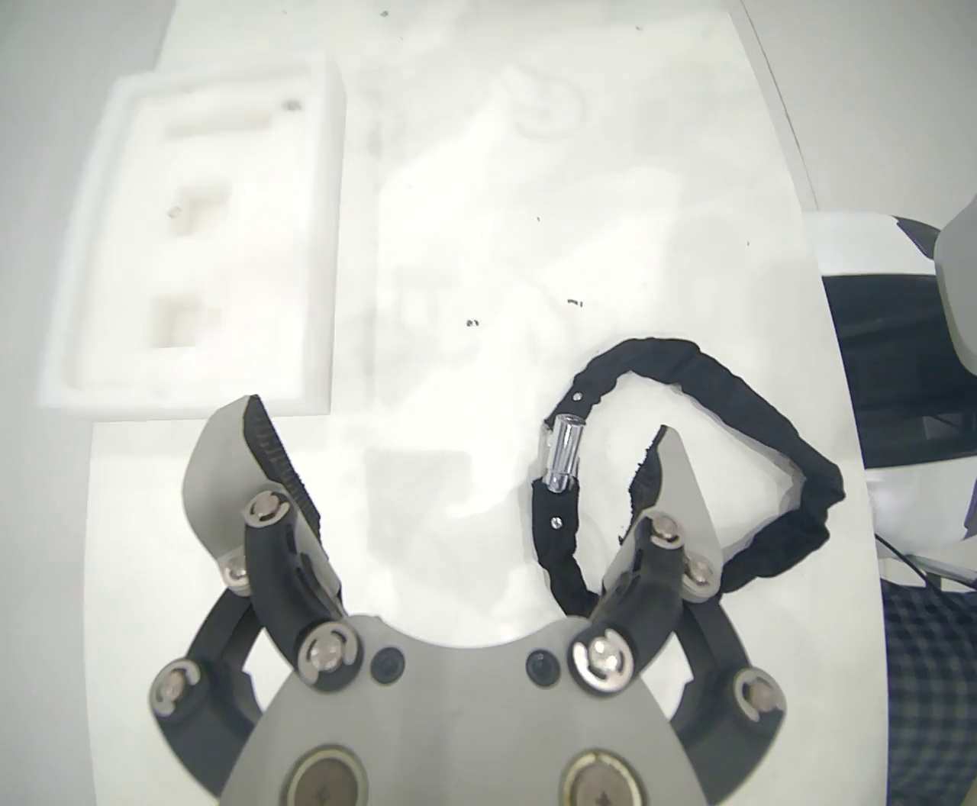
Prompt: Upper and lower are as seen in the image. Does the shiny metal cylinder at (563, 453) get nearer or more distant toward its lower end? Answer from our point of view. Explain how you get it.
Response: Ends: lower (557, 493); upper (569, 414)
Axis, upper to lower (right, down, forward): (-0.13, 0.99, 0.09)
Result: more distant

